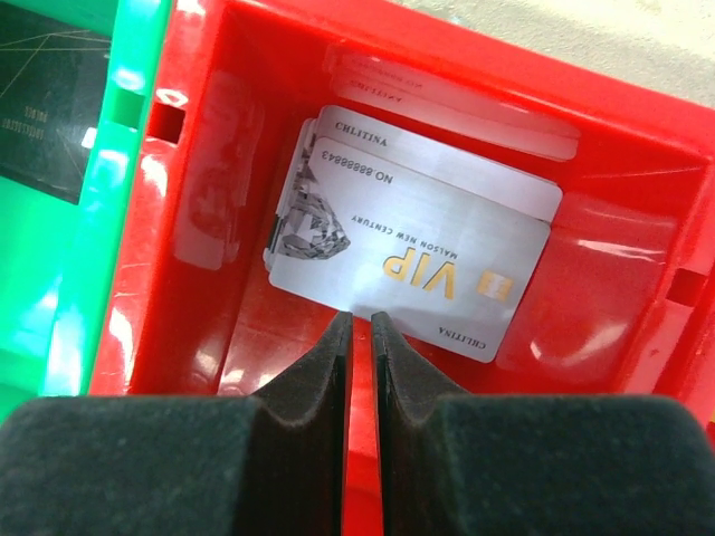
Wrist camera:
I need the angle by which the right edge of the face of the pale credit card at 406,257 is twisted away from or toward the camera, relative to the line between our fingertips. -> 2° toward
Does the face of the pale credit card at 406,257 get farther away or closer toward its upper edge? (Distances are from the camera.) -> closer
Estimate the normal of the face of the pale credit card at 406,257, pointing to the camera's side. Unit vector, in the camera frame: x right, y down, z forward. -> [-0.05, 0.19, -0.98]
